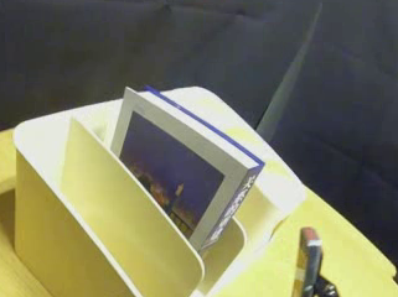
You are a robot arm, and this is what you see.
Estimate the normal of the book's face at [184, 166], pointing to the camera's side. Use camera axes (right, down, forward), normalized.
x=-0.60, y=0.18, z=-0.78
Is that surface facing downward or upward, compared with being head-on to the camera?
down
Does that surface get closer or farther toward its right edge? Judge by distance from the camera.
closer
